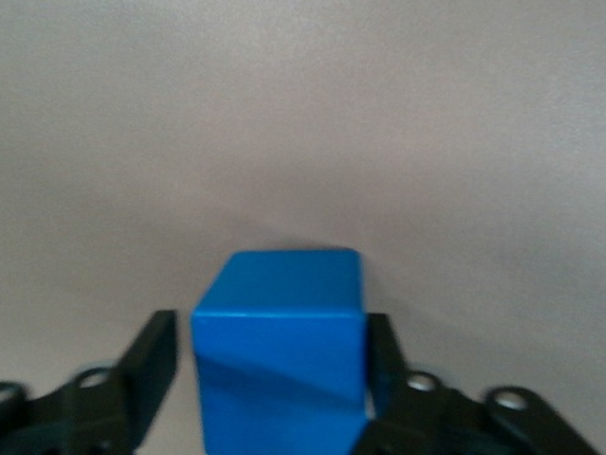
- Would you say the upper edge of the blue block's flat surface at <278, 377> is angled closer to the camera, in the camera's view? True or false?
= true
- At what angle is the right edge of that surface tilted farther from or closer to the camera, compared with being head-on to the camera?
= 7° closer
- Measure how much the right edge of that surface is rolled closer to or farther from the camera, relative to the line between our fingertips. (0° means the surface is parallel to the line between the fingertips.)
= 4° closer
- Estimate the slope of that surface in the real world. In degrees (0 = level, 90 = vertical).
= 2°
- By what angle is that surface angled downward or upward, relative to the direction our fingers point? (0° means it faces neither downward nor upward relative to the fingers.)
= 4° down
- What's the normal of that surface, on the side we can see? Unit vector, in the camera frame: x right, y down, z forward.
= (-0.06, 0.32, -0.95)
